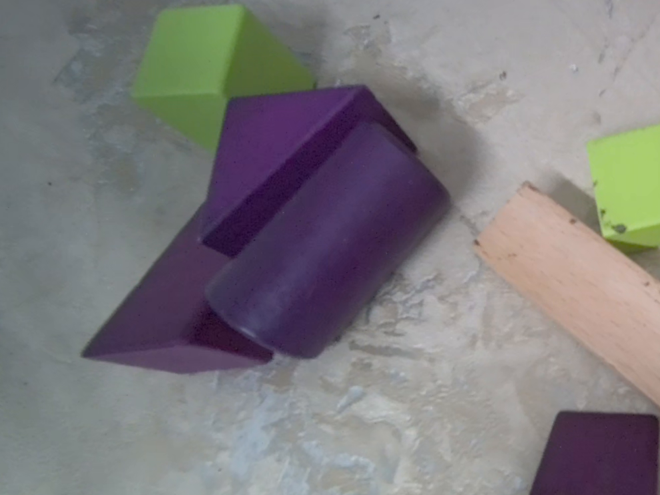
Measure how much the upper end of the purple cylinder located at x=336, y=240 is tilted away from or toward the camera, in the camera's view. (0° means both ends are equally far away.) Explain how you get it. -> Ends: upper x=411, y=151; lower x=254, y=340
Axis, lower to upper (right, down, forward): [0.60, -0.79, -0.12]
Result: 6° toward the camera
